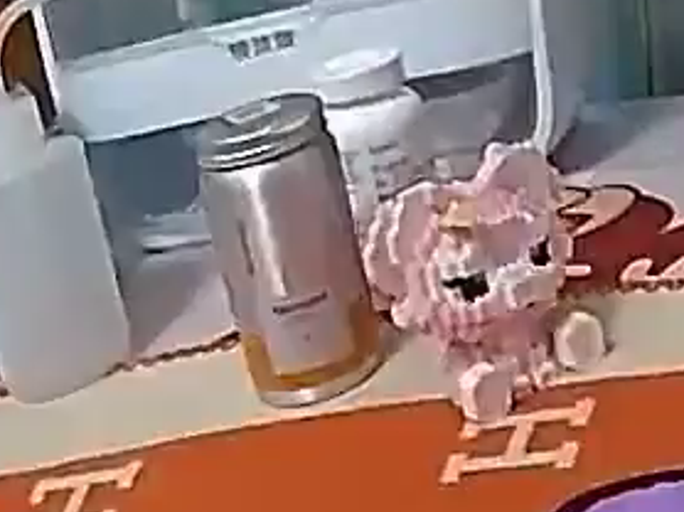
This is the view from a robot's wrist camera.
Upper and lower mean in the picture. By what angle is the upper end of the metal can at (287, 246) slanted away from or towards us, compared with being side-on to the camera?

15 deg towards

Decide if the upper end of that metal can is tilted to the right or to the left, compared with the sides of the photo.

Left

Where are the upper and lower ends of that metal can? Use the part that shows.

(257, 102) and (321, 390)

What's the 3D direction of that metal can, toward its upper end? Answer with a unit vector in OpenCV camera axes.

x=-0.23, y=-0.93, z=-0.27

